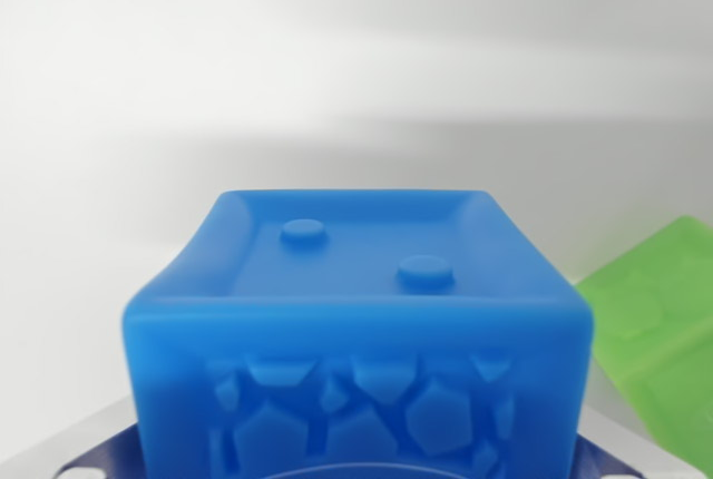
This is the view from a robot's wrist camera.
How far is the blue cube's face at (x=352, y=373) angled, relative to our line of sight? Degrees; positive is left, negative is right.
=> -1
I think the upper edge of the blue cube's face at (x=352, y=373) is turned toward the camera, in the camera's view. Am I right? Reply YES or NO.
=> YES
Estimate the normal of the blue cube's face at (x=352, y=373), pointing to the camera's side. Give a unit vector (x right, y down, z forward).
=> x=0.01, y=0.37, z=-0.93
